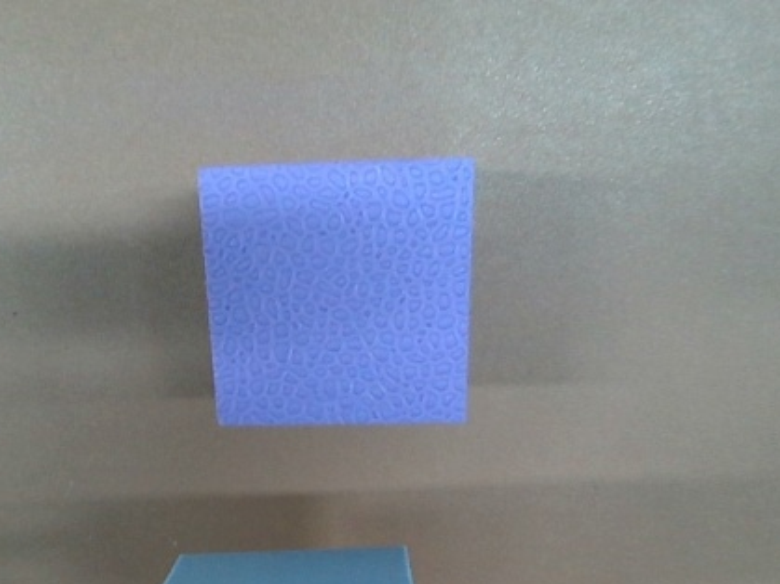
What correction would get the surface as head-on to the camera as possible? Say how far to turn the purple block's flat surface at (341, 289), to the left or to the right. turn it 5° to the right
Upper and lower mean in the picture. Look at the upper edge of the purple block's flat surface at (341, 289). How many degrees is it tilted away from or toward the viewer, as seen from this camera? 8° toward the viewer
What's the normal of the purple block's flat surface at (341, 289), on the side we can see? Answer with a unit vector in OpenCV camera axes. (-0.02, 0.15, -0.99)
